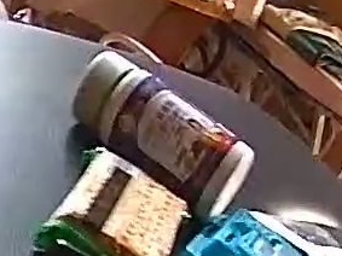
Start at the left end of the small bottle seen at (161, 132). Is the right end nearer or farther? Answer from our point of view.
Nearer.

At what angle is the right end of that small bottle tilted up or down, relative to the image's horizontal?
37° down.

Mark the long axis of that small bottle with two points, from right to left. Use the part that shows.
(237, 192) and (81, 77)

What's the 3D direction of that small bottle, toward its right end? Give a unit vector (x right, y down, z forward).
(0.81, 0.54, -0.23)

